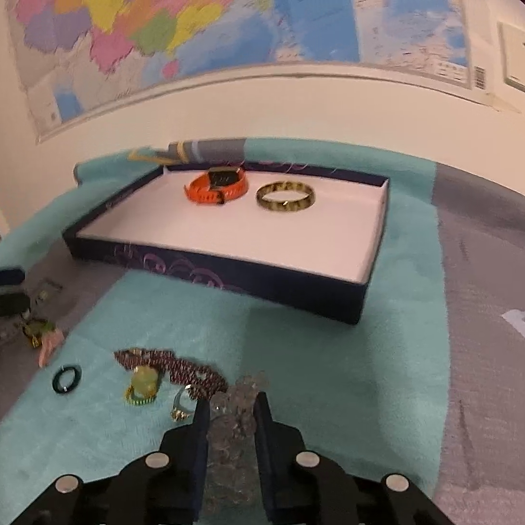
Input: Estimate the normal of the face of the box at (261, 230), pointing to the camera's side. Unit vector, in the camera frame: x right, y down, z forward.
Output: [-0.09, -0.78, -0.62]
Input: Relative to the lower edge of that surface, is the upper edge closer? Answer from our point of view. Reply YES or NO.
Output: NO
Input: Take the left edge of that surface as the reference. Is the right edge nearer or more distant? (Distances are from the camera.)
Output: nearer
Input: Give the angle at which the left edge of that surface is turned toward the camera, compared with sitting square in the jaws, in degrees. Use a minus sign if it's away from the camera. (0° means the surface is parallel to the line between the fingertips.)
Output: -10
